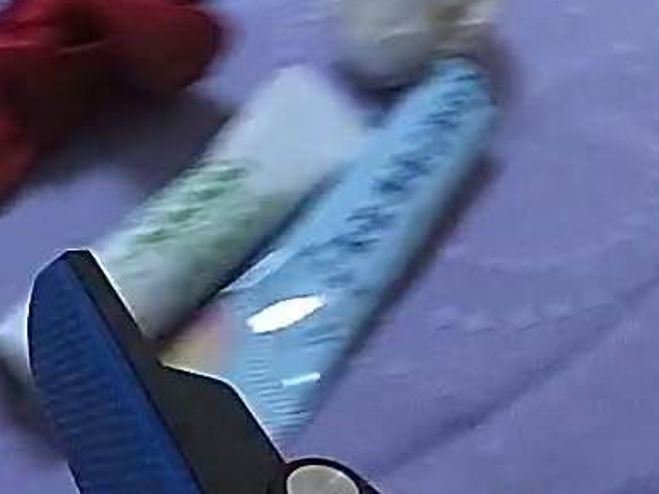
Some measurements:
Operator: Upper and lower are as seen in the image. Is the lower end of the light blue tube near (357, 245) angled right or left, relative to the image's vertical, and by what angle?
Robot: left by 37°
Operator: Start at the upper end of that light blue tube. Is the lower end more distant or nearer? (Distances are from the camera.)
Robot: nearer
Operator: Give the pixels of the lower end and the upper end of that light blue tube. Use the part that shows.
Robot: (220, 412) and (480, 68)
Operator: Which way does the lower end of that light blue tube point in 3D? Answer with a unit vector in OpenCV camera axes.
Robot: (-0.55, 0.67, -0.49)
